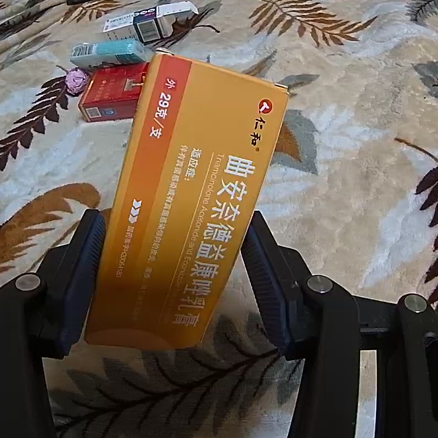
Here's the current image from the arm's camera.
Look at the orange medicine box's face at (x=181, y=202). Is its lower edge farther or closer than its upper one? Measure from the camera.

farther

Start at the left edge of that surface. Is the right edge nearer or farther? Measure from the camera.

farther

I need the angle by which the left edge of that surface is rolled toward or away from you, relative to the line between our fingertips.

toward by 8 deg

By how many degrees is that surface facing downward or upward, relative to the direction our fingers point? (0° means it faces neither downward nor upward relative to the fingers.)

up by 9 deg

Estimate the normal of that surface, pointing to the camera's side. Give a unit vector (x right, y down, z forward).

[0.27, 0.35, -0.90]

